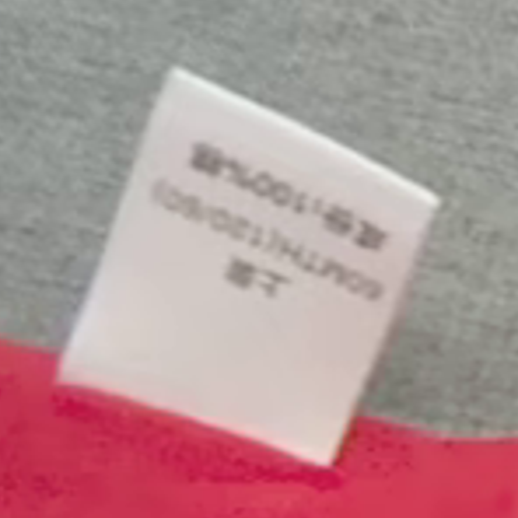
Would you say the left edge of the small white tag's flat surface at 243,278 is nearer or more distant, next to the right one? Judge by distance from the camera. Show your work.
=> Normal (right, down, forward): [-0.26, 0.35, -0.90]
Result: More distant
